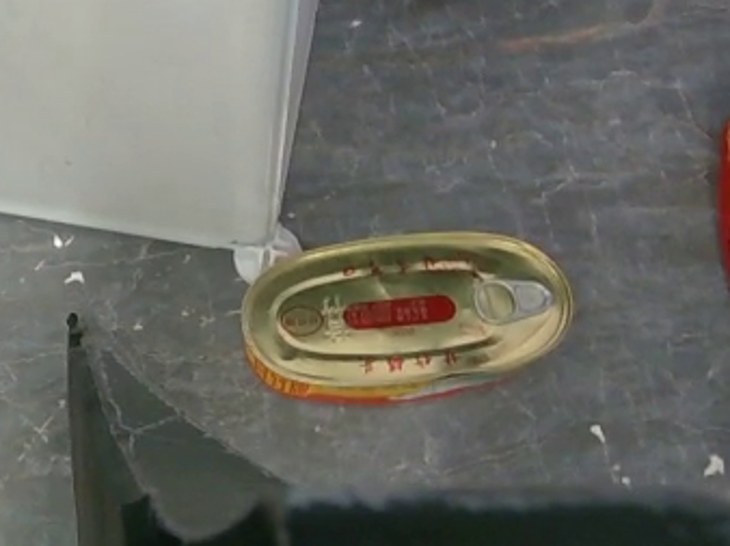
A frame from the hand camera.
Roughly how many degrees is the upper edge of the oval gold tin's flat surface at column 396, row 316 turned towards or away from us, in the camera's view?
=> away from us by 18°
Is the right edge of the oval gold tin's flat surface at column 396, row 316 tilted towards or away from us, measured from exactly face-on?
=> away from us
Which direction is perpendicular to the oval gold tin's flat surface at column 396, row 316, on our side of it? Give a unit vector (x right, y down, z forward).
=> x=0.14, y=-0.35, z=-0.93
